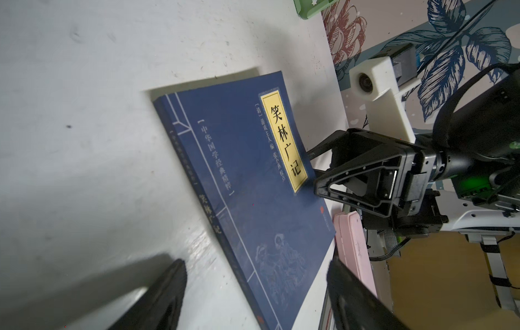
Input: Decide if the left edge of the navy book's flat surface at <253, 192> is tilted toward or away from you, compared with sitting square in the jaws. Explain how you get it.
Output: Normal (right, down, forward): (0.76, -0.12, -0.64)
Line between the fingertips: (1.00, 0.00, 0.04)
Result: toward
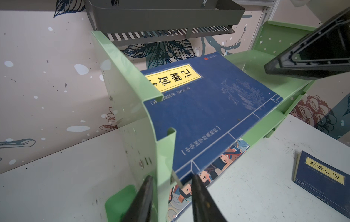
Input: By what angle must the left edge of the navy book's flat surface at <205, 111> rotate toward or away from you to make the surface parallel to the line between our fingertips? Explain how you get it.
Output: Normal (right, down, forward): (0.13, -0.65, -0.74)
Line between the fingertips: (1.00, 0.00, 0.04)
Result: turn it 6 deg away from me
